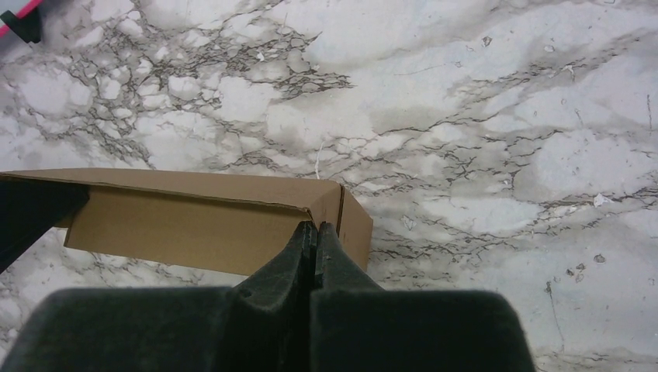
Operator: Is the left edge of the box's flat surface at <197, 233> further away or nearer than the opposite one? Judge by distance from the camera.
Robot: further away
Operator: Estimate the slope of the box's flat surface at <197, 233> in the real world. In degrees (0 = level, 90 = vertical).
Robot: 1 degree
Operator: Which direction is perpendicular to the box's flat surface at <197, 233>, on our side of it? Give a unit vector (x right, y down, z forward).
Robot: (-0.28, -0.13, -0.95)
